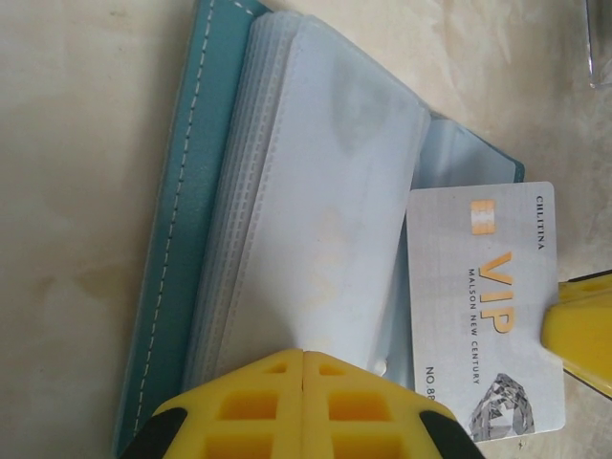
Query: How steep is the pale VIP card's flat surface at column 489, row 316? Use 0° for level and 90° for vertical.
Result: 31 degrees
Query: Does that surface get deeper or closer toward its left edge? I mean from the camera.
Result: closer
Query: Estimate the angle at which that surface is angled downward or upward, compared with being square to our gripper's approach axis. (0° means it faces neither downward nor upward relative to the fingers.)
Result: upward by 24 degrees
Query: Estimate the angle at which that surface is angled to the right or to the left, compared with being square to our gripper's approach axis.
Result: to the right by 8 degrees
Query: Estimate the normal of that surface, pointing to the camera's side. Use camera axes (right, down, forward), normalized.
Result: (0.13, 0.03, -0.99)
